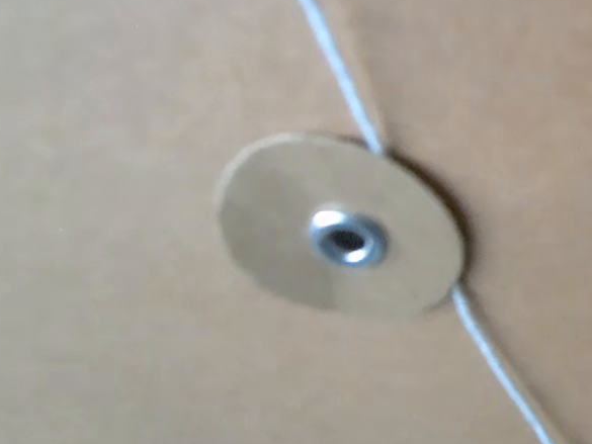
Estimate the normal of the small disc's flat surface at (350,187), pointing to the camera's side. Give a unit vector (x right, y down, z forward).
x=-0.44, y=0.61, z=-0.65
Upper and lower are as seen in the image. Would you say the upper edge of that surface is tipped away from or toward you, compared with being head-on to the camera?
Toward me.
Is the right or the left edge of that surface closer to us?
The right edge.
